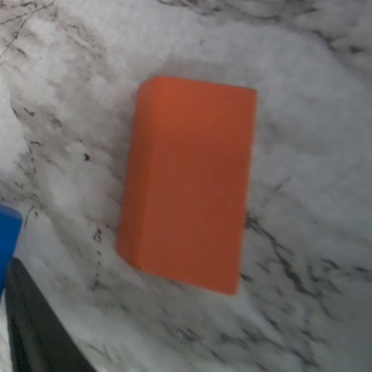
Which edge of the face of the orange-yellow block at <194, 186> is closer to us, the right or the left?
Left
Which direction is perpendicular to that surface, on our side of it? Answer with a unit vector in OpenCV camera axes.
(0.45, 0.07, -0.89)
